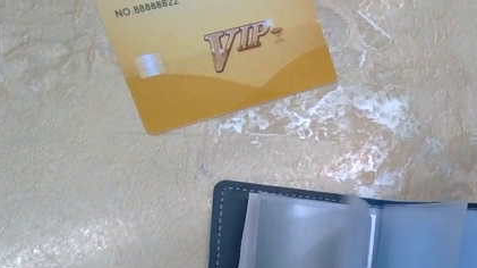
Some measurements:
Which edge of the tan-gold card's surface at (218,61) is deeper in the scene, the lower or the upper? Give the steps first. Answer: Normal (right, down, forward): x=0.02, y=-0.21, z=-0.98
Result: the upper edge
